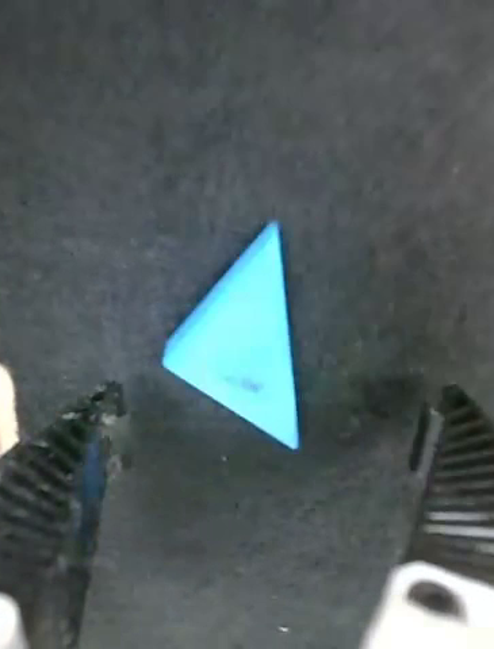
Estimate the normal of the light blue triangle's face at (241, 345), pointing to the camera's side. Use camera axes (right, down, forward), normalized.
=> (0.02, 0.44, -0.90)
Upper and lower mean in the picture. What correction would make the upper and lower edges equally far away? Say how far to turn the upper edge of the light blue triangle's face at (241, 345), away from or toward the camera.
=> turn it 28 deg away from the camera
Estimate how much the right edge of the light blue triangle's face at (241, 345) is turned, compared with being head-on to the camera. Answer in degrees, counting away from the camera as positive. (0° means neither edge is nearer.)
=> 1
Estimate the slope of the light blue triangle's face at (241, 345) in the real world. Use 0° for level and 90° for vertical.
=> 5 deg
